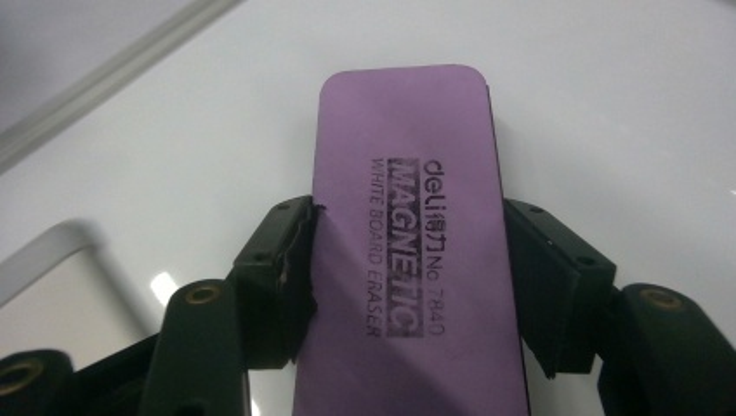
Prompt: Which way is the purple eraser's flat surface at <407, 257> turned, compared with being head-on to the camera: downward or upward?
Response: up

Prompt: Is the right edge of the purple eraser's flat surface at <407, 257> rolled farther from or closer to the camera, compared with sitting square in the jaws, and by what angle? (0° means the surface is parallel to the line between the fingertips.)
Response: closer by 6°

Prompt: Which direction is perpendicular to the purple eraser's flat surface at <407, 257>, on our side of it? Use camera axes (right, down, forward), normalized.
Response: (-0.10, -0.33, -0.94)

